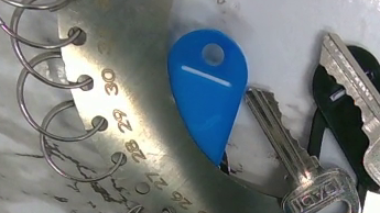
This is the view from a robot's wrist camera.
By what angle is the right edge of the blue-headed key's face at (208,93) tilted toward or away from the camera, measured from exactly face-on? 3 deg toward the camera.
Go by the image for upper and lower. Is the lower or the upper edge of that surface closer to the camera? The upper edge.
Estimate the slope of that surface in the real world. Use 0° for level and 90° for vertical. 3 deg.
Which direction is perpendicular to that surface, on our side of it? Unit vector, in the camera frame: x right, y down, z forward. x=-0.08, y=0.25, z=-0.96
